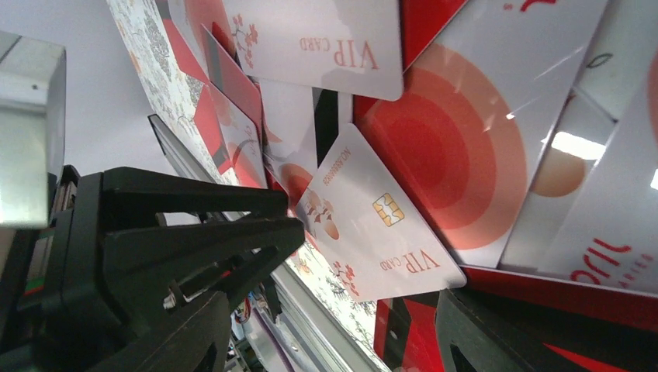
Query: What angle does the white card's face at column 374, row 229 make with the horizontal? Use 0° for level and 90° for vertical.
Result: 1 degree
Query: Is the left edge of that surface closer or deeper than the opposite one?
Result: deeper
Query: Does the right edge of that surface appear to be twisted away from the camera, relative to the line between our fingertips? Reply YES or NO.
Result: NO
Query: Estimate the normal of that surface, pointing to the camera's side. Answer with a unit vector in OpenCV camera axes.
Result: (-0.79, 0.43, -0.44)
